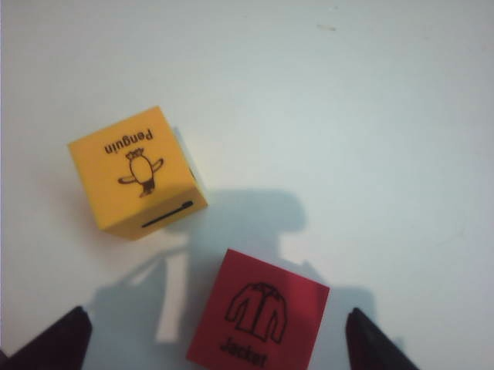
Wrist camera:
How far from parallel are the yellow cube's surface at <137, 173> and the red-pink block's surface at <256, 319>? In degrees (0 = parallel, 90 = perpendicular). 0 degrees
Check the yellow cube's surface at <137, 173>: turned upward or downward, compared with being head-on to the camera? up
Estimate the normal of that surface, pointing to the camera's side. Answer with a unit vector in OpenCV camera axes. [-0.03, -0.26, -0.96]
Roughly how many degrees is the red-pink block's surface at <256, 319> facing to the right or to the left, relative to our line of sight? 0 degrees
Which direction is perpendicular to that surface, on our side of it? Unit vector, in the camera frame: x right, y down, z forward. [-0.03, -0.27, -0.96]
